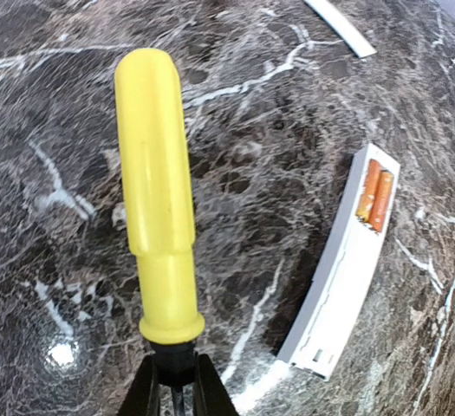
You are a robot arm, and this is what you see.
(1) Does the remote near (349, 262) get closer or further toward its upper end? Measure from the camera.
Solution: Further.
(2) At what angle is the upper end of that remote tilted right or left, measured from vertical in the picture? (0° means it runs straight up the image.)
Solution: Right by 18 degrees.
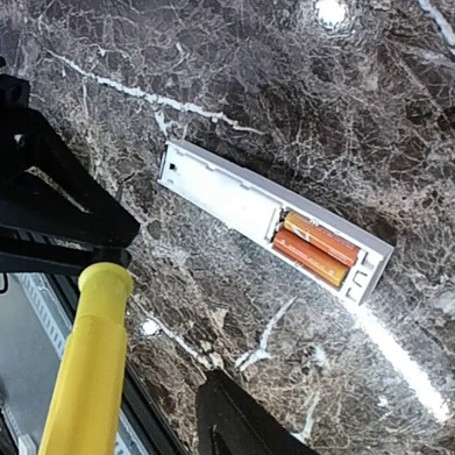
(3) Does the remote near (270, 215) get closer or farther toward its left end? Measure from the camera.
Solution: Farther.
